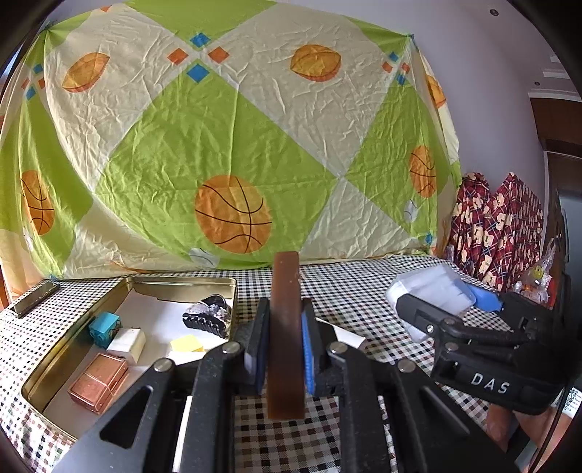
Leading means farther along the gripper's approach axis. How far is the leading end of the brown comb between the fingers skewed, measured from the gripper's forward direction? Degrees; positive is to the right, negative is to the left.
1
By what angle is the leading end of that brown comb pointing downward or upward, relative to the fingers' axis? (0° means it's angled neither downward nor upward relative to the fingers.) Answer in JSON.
{"direction": "up", "degrees": 29}
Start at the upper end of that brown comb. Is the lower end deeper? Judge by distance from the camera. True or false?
False.
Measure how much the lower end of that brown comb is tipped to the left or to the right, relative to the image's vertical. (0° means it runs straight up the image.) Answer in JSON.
{"direction": "left", "degrees": 1}
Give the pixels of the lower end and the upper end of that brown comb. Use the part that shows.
(284, 419) and (286, 251)
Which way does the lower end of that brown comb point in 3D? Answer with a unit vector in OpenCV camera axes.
(0.01, 0.66, -0.75)
